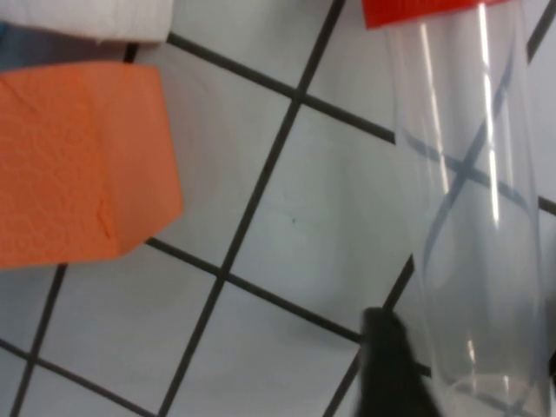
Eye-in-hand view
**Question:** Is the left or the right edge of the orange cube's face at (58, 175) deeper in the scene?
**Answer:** left

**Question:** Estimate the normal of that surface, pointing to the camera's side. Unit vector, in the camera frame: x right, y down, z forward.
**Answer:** x=-0.13, y=0.07, z=-0.99

